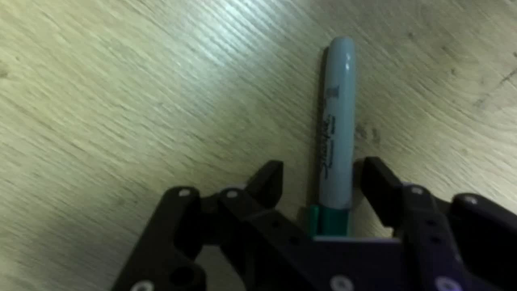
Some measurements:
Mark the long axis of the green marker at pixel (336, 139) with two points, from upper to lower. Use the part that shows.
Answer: (340, 37) and (331, 238)
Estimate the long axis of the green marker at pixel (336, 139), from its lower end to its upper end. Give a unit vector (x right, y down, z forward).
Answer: [0.03, -1.00, -0.04]
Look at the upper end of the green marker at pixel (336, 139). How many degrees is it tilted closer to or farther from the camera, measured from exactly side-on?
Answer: 1° closer to the camera.
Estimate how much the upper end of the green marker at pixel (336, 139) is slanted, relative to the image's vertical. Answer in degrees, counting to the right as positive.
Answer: 3
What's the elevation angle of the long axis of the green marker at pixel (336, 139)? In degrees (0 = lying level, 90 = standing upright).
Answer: 3°.
